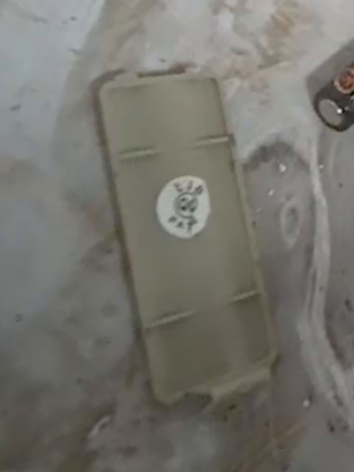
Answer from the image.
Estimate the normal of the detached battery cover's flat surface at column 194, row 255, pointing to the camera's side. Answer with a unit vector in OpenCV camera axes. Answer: x=0.40, y=-0.11, z=-0.91
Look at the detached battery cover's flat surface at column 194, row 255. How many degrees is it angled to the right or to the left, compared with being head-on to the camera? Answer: to the right by 24°
